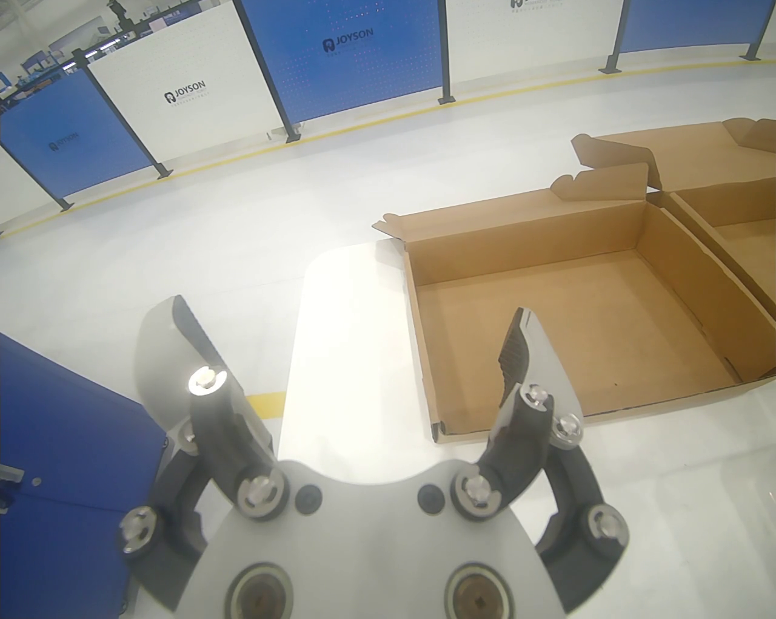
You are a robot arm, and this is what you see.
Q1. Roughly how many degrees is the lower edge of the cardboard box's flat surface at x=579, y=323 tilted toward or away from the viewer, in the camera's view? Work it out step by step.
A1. Normal (right, down, forward): [-0.17, -0.60, -0.78]
Result: 37 degrees toward

